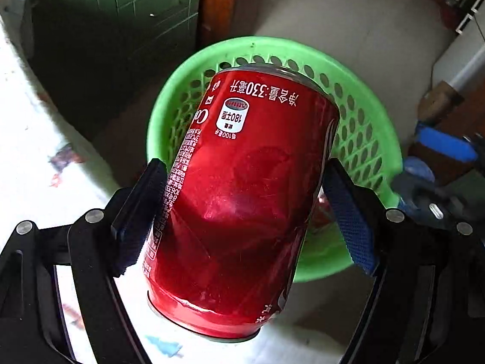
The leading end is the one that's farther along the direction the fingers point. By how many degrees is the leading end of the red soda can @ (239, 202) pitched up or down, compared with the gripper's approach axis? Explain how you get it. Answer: Ends: upper (281, 67); lower (192, 331)
Axis, lower to upper (right, down, forward): (0.31, -0.94, 0.11)
Fingers: (0.00, -0.56, 0.83)
Result: 49 deg up
